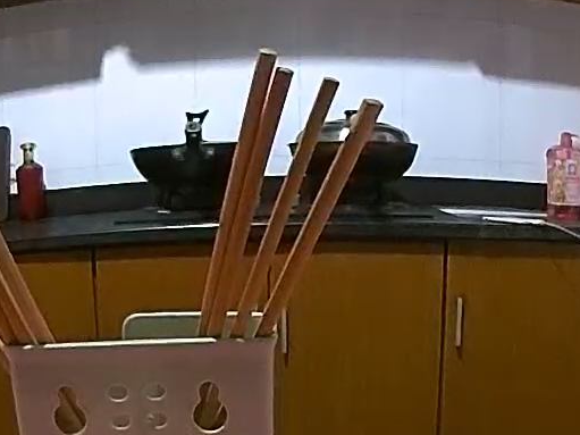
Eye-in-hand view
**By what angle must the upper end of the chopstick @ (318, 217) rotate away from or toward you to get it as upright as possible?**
turn it away from me by 16 degrees

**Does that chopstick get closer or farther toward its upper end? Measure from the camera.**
closer

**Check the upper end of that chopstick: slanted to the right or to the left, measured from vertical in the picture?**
right

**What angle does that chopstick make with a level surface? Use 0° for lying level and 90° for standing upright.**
62 degrees

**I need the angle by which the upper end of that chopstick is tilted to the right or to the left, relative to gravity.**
right by 24 degrees

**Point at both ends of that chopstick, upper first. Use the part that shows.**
(375, 100) and (262, 336)

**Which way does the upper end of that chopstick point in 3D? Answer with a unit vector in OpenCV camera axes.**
(0.39, -0.87, -0.31)

